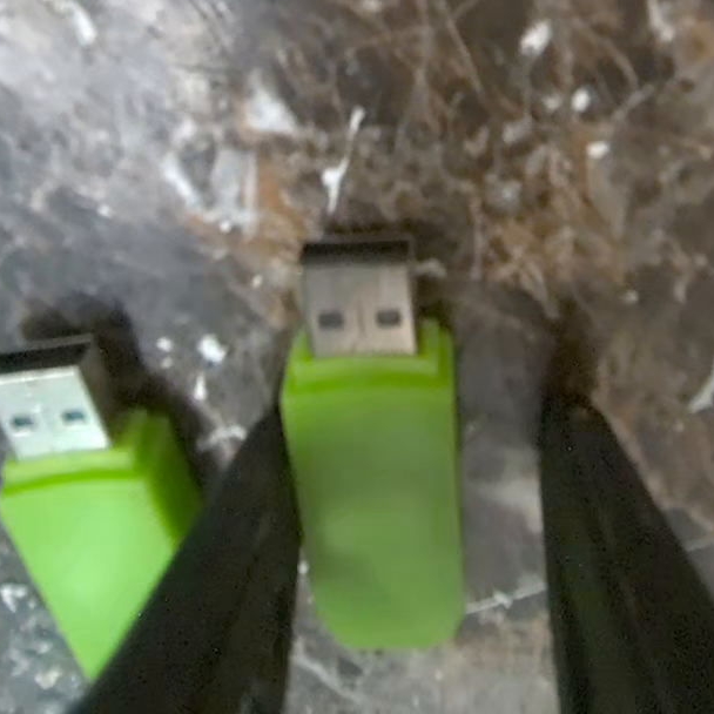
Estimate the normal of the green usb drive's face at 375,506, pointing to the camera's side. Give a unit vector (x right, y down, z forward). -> x=-0.04, y=0.71, z=-0.70
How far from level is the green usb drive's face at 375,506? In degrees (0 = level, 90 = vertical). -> 2 degrees
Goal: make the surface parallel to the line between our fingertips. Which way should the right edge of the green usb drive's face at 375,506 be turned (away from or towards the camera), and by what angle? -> turn it 2 degrees towards the camera
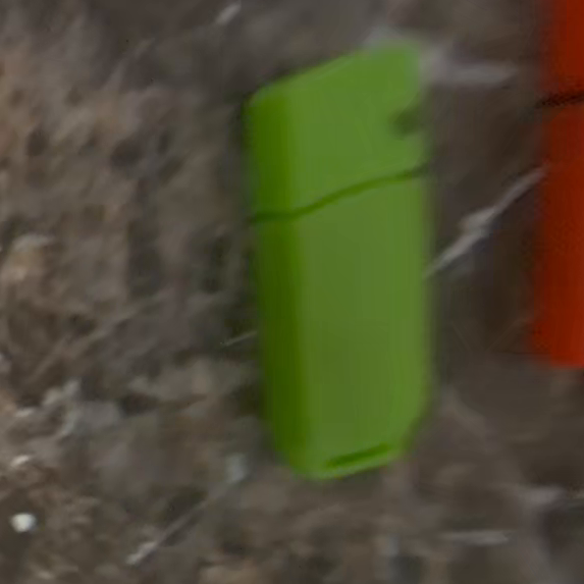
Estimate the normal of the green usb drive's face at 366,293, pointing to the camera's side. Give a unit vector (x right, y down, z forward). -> x=0.62, y=0.11, z=-0.78
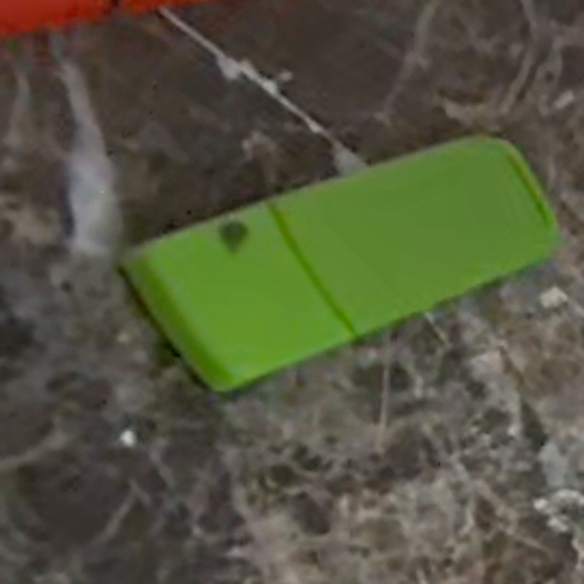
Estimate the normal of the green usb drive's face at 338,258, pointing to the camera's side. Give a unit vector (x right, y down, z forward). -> x=0.47, y=-0.25, z=-0.85
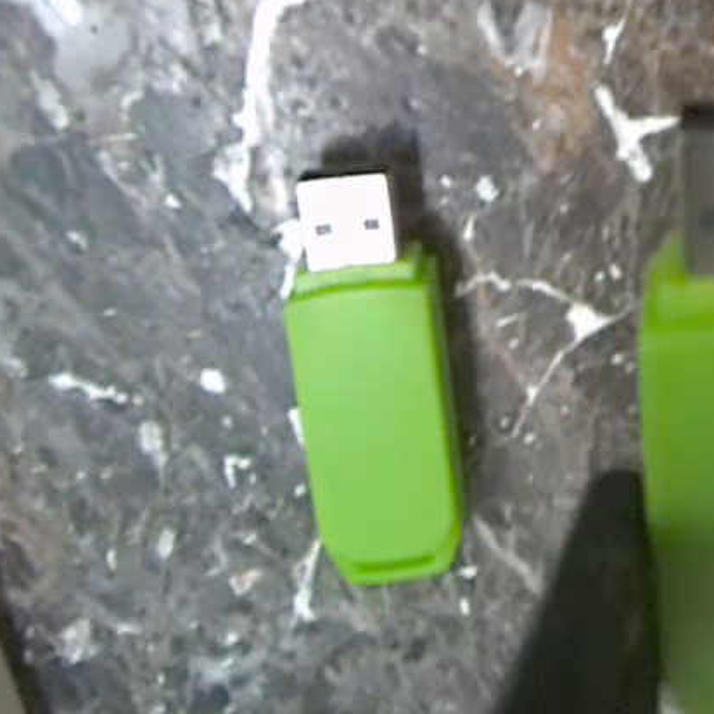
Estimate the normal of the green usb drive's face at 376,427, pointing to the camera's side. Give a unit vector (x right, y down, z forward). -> x=-0.19, y=0.51, z=-0.84
